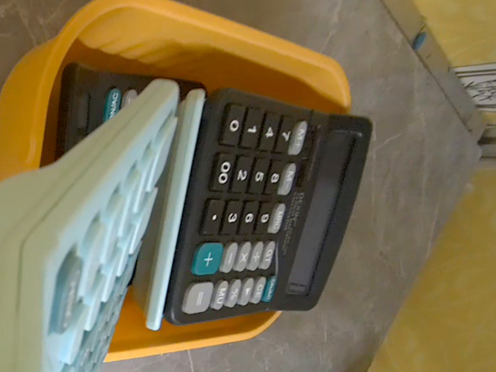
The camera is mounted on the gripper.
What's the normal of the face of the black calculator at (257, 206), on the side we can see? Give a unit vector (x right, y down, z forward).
(0.86, 0.11, -0.50)
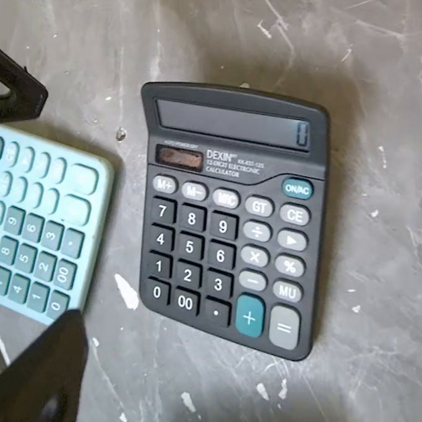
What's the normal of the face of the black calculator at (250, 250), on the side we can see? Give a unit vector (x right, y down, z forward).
(-0.44, 0.27, -0.86)
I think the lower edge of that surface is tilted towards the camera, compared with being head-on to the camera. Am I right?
No.
